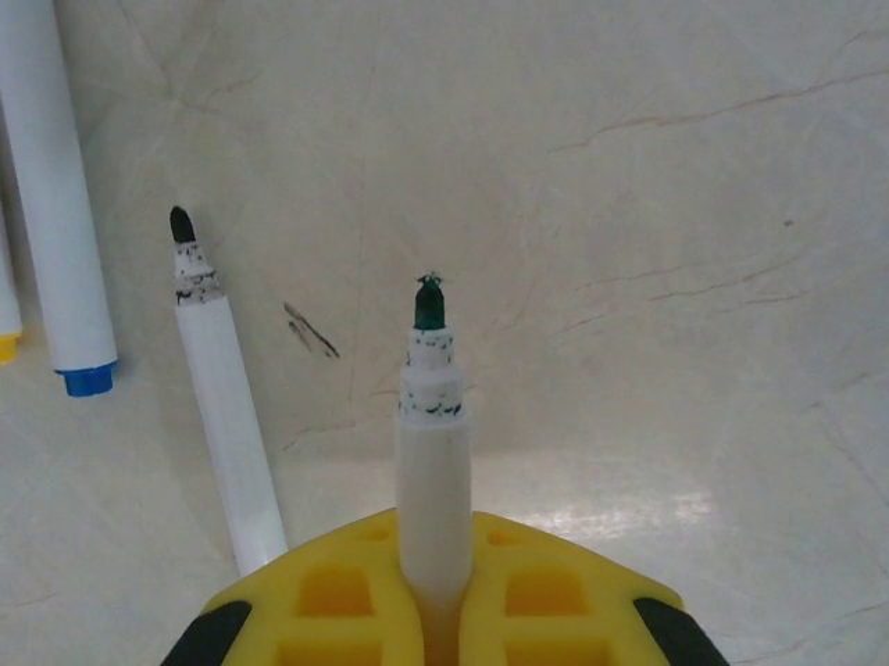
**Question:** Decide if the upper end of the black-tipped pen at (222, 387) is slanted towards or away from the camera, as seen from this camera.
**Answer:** Towards the camera

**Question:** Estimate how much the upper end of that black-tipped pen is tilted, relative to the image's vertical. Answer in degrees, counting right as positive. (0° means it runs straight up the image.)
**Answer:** -14

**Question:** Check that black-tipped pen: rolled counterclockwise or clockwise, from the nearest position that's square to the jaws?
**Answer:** Counterclockwise

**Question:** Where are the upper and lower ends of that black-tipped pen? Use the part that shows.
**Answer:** (178, 207) and (268, 566)

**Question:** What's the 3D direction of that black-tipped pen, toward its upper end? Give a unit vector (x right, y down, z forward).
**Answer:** (-0.15, -0.97, -0.21)

